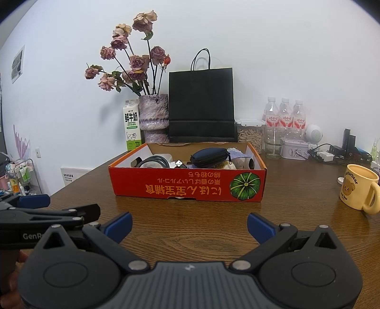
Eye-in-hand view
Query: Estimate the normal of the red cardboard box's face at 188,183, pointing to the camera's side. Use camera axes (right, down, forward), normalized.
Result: [-0.15, 0.33, -0.93]
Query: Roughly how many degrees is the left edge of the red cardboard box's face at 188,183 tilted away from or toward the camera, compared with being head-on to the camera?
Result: Away from the camera by 10 deg.
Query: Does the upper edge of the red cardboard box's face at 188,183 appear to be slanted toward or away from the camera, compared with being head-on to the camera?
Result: Toward the camera.
